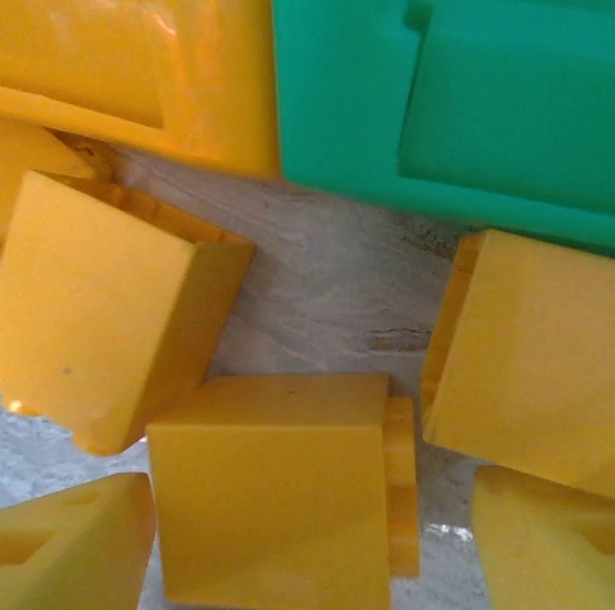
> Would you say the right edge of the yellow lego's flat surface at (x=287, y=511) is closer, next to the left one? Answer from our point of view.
Yes.
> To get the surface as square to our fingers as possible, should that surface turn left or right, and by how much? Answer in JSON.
{"turn": "right", "degrees": 11}
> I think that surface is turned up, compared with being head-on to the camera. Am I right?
No.
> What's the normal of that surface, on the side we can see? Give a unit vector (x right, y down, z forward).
[-0.18, 0.11, -0.98]
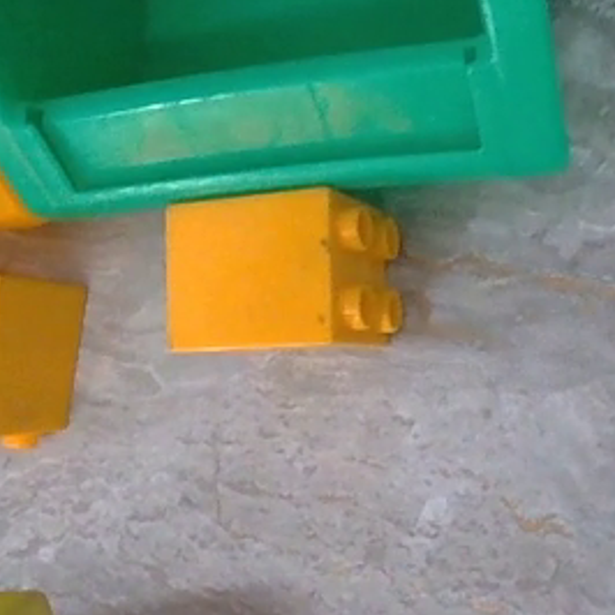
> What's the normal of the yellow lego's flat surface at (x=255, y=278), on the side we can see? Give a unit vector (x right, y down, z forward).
[-0.43, -0.05, -0.90]
